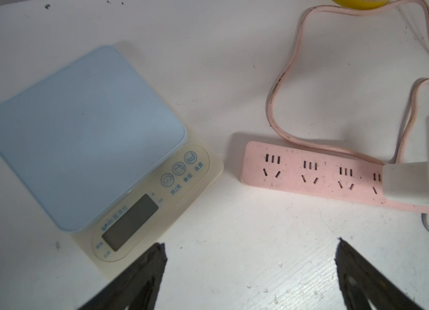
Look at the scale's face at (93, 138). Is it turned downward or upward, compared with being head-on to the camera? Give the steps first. Normal (right, down, forward): x=0.00, y=-0.19, z=-0.98
Result: Up
